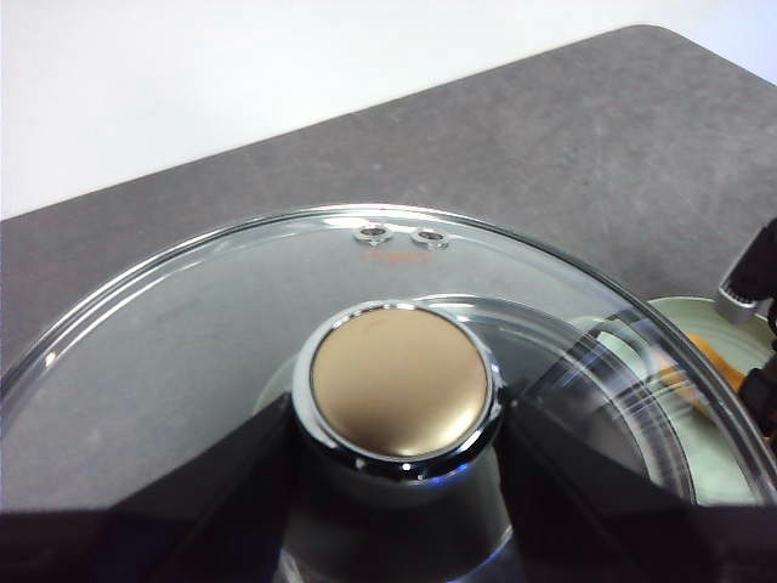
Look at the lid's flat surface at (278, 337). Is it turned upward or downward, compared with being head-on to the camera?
up
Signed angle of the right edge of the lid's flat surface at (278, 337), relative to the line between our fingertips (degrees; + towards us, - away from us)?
-4
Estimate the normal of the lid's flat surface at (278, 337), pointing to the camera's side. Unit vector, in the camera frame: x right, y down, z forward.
[0.06, -0.62, -0.78]
